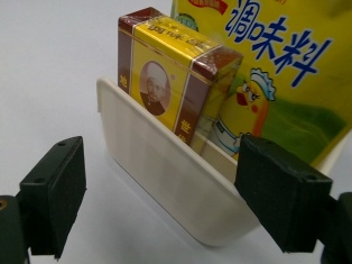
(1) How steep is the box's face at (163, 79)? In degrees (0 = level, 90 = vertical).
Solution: 88°
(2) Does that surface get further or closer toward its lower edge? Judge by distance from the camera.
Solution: Further
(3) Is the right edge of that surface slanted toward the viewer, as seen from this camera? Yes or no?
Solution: Yes
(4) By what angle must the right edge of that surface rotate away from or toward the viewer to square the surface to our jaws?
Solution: Turn it away from the viewer by 43°
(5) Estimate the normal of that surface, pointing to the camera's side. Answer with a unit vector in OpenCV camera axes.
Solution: x=-0.59, y=0.49, z=-0.64
